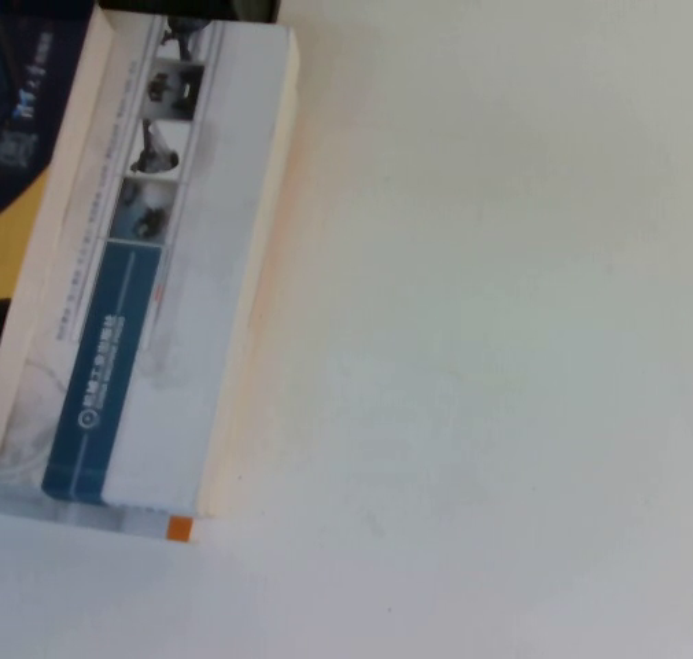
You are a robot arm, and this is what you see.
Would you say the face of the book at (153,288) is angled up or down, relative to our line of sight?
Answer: up
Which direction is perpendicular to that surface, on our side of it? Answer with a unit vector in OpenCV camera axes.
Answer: (-0.07, -0.29, -0.96)
